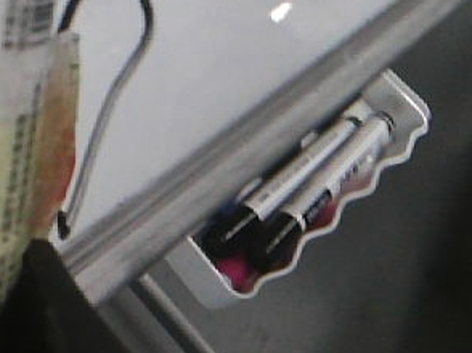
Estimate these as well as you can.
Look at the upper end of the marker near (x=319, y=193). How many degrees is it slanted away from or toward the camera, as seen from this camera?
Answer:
away from the camera by 47°
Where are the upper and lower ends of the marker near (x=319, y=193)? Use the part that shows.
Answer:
(x=389, y=117) and (x=252, y=265)
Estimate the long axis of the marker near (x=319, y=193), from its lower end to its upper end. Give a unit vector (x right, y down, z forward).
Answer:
x=0.51, y=-0.51, z=0.69
